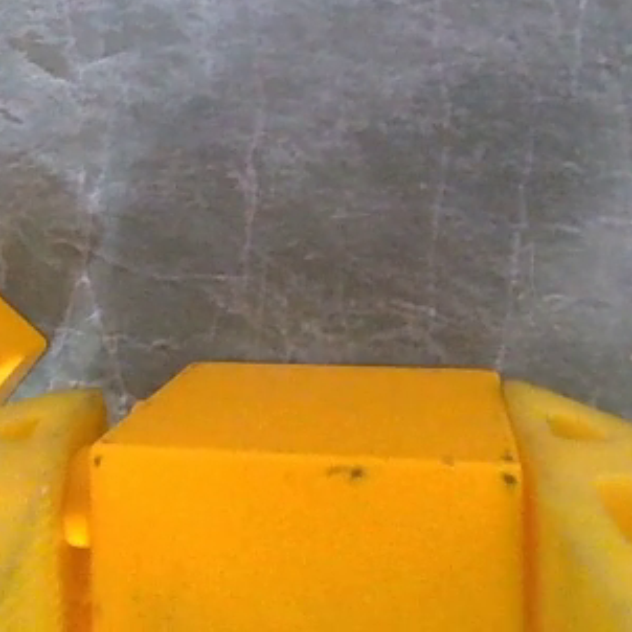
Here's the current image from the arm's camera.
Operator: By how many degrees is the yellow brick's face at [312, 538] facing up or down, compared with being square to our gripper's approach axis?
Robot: Up by 31 degrees.
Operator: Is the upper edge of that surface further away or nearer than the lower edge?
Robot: Nearer.
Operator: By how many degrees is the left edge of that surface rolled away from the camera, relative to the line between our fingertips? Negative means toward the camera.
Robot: 7
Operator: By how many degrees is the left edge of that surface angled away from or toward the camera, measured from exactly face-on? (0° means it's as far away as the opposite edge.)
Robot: Away by 7 degrees.
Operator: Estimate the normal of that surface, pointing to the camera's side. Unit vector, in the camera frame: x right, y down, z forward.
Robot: x=-0.10, y=0.14, z=-0.99
